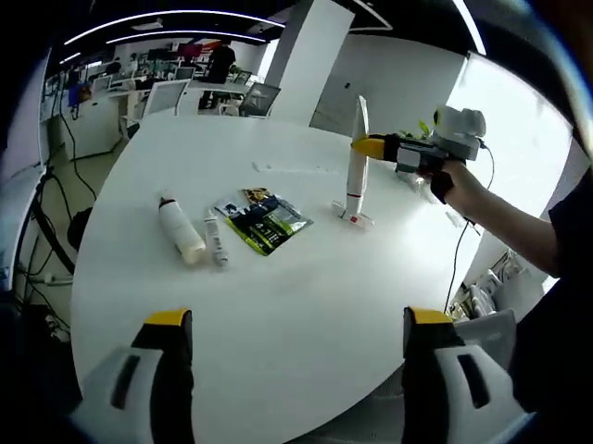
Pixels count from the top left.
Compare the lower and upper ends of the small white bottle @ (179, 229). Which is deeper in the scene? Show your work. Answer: Ends: upper (161, 197); lower (200, 260)
Axis, lower to upper (right, down, forward): x=-0.72, y=-0.62, z=0.32
Result: upper
